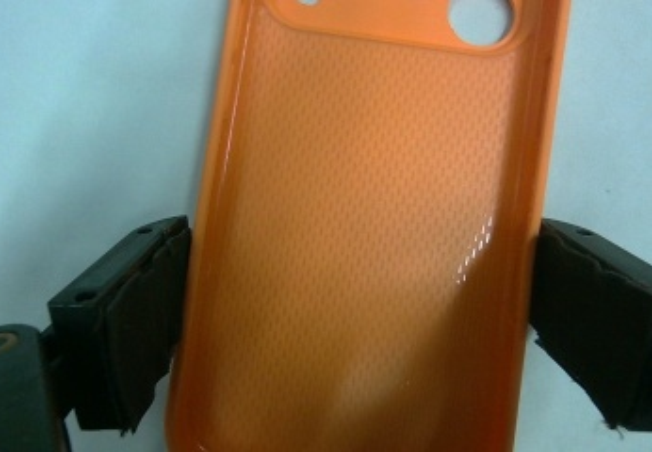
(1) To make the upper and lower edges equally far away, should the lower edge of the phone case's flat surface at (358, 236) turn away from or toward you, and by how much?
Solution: Turn it away from me by 2 degrees.
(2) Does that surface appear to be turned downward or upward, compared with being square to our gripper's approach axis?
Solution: Up.
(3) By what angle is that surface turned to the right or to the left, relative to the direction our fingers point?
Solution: Left by 2 degrees.
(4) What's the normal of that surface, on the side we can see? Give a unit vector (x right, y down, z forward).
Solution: (-0.01, -0.05, -1.00)
